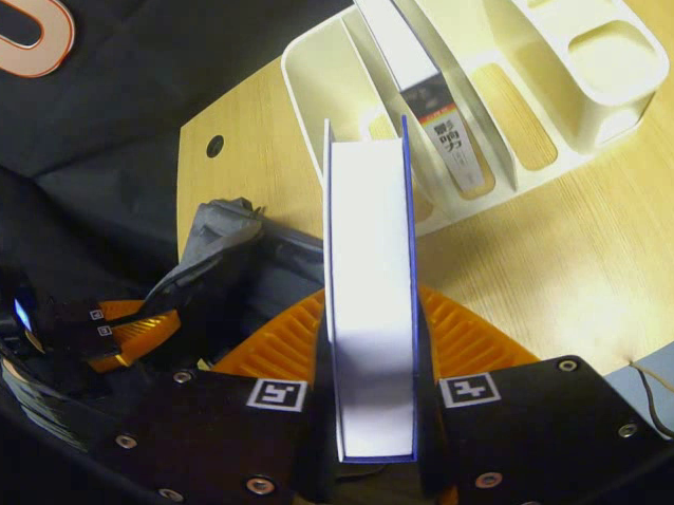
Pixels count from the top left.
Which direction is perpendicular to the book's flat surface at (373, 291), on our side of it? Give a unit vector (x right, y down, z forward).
[-0.13, -0.11, -0.99]
